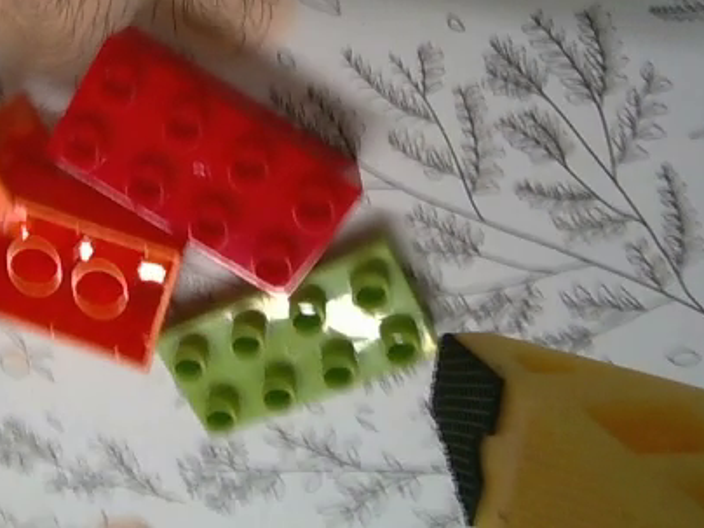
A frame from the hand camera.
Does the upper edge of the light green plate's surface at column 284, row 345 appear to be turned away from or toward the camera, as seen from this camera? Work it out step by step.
Normal (right, down, forward): [0.04, 0.43, -0.90]
Result: Toward.
